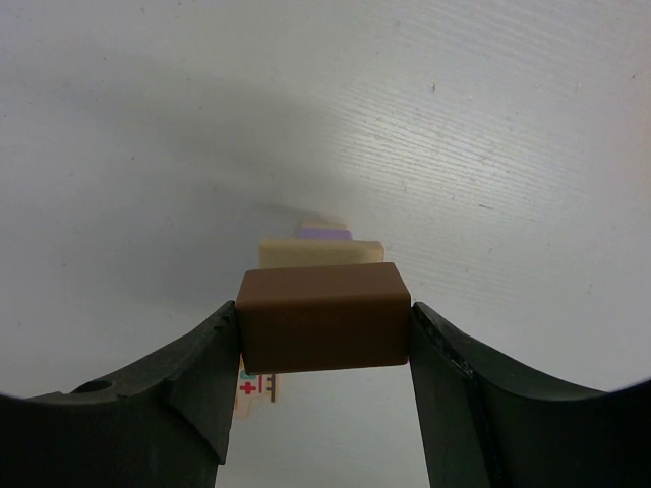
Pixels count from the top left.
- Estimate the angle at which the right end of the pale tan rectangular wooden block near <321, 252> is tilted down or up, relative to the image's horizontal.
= up by 2 degrees
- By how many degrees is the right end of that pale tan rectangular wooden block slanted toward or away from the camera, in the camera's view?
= away from the camera by 2 degrees
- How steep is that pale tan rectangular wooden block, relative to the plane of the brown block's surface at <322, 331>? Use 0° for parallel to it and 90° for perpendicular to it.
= 2 degrees
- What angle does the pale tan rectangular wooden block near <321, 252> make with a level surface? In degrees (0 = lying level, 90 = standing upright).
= 2 degrees
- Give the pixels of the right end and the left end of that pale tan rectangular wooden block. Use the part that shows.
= <384, 251> and <259, 254>
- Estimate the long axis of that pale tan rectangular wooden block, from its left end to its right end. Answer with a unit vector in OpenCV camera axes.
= [1.00, -0.03, 0.04]
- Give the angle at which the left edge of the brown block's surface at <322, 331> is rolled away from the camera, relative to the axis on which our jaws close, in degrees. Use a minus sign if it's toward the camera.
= -1
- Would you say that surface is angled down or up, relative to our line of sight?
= down
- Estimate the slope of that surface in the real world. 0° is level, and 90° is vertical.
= 5 degrees
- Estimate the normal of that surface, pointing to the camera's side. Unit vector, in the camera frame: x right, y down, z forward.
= [0.01, 0.33, -0.94]
